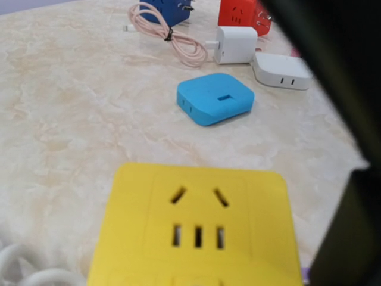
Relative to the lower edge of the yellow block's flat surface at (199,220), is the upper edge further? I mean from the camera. yes
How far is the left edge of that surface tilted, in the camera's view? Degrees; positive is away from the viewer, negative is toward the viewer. -3
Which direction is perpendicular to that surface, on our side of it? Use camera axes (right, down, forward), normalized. [0.03, -0.72, -0.70]
